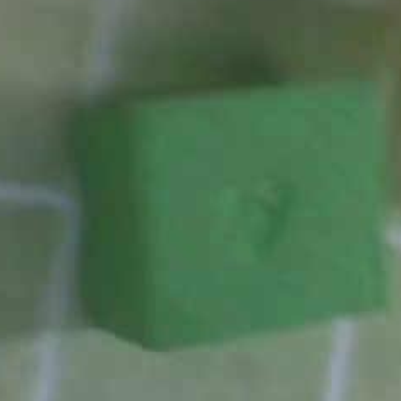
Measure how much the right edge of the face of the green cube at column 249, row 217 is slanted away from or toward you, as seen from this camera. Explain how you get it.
Normal (right, down, forward): (0.32, -0.01, -0.95)
Result: away by 21°
